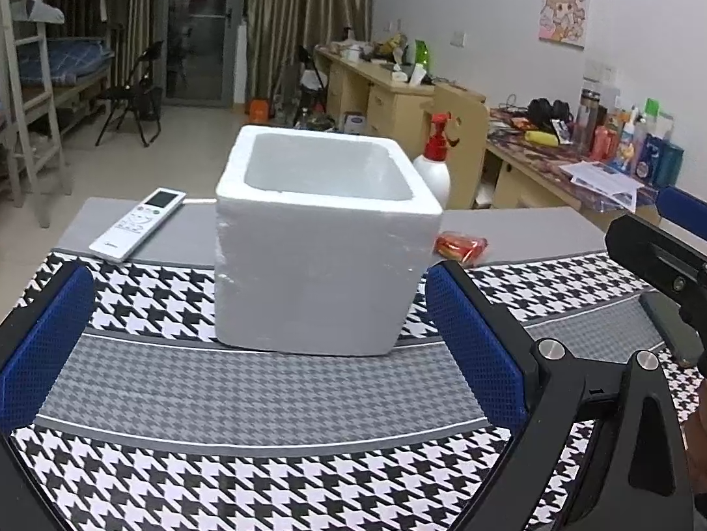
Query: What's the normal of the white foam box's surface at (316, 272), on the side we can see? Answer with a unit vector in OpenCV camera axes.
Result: [0.12, 0.59, -0.80]
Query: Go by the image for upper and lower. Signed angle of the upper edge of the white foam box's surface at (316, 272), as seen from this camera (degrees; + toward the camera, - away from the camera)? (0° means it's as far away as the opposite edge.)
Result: 37
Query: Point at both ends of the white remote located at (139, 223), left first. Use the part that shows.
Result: (98, 260) and (180, 186)
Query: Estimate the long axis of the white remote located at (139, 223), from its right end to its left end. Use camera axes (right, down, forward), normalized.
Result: [-0.06, 0.56, -0.82]
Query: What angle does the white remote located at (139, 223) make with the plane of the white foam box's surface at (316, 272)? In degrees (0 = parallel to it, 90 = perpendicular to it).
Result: 79 degrees.
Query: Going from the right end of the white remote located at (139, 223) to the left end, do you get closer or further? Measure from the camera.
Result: Closer.
